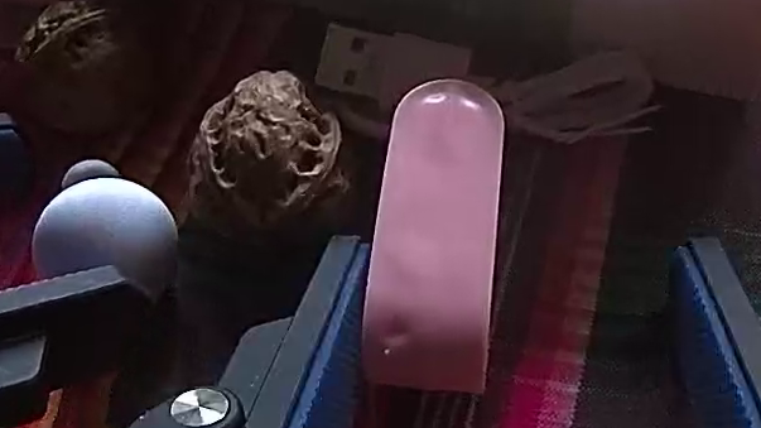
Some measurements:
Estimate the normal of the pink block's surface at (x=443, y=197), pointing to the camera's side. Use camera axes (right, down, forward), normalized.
[-0.09, -0.42, -0.90]

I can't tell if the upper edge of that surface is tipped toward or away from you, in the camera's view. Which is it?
away

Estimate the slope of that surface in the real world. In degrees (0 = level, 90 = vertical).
4 degrees

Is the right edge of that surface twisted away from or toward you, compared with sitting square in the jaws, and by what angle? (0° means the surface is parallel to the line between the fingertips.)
away by 3 degrees

